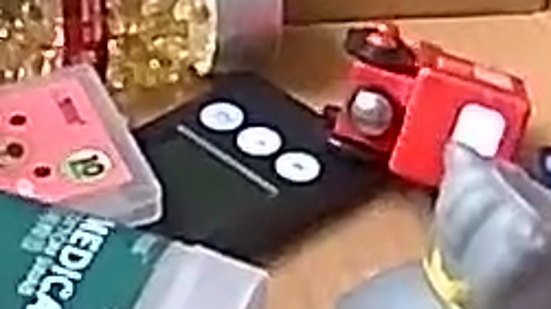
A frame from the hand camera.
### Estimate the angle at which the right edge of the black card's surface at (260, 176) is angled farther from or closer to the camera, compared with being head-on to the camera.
Farther from the camera by 4 degrees

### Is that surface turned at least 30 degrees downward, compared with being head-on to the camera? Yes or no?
No

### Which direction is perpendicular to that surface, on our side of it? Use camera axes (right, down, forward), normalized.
[0.05, -0.78, -0.62]

